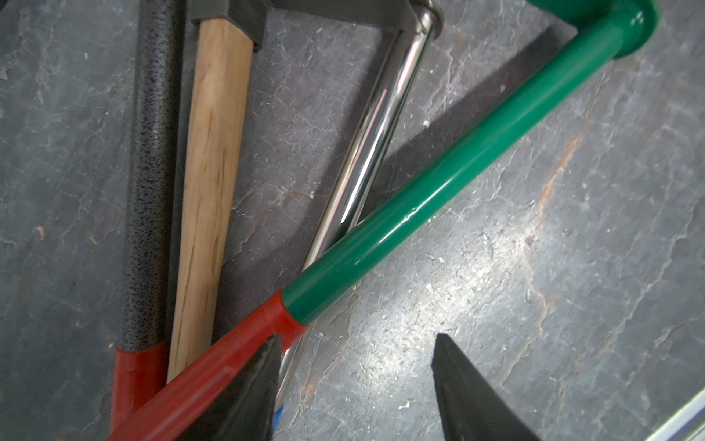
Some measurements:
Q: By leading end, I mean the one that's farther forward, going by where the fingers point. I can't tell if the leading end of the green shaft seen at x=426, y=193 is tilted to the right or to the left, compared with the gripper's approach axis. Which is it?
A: right
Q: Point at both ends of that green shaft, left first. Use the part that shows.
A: x=289, y=312 and x=639, y=9
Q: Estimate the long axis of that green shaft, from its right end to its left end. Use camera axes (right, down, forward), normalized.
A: (-0.78, 0.62, -0.03)
